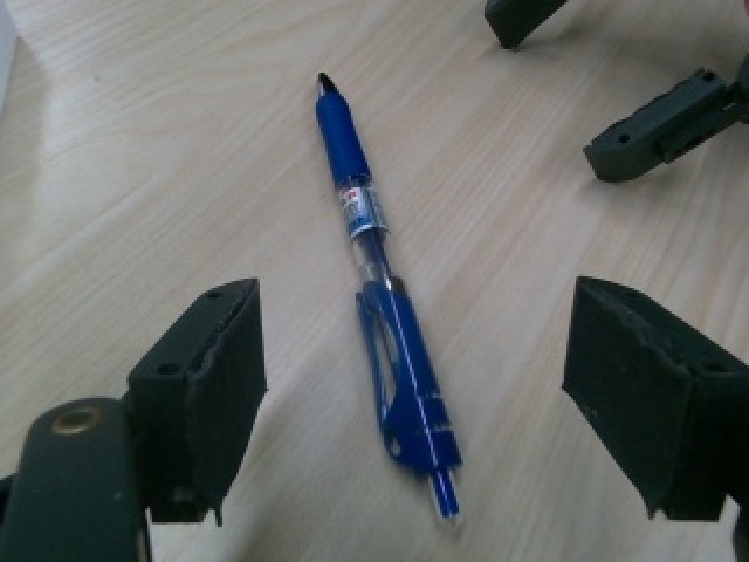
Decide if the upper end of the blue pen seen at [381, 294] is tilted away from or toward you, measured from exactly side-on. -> Away
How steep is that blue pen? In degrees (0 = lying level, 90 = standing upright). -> 0 degrees
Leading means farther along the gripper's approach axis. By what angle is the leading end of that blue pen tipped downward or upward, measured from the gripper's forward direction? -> 42 degrees up
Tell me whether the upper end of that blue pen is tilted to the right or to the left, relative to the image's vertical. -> Left
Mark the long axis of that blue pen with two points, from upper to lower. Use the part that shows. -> [325, 72] and [439, 522]
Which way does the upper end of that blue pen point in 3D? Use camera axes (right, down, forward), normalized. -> x=-0.21, y=-0.84, z=0.50
